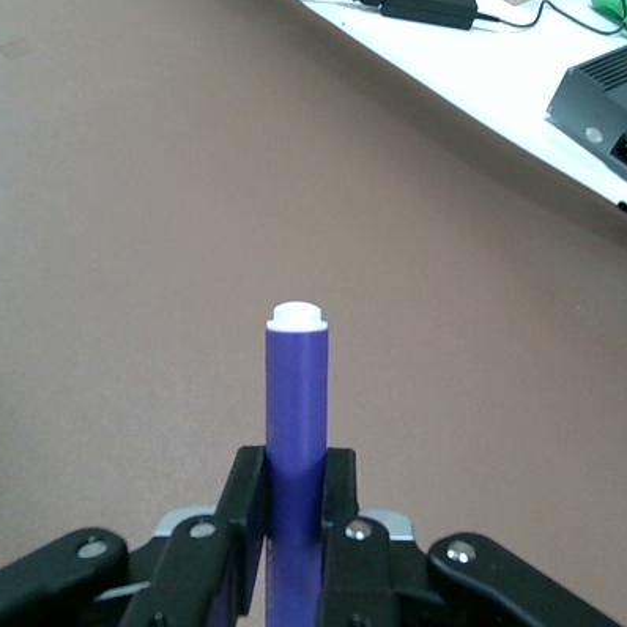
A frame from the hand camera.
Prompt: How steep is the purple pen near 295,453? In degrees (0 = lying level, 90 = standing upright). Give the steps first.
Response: Ends: lower 291,626; upper 298,303
Axis, upper to lower (right, down, forward): x=-0.02, y=0.98, z=0.19
Up: x=0.14, y=-0.57, z=-0.81
Result: 46°

